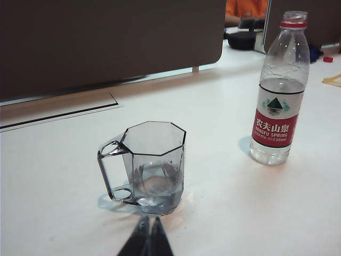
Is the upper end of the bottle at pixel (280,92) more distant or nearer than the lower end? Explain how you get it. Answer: Ends: upper (294,11); lower (268,165)
Axis, lower to upper (right, down, forward): x=-0.01, y=-0.92, z=-0.40
Result: nearer
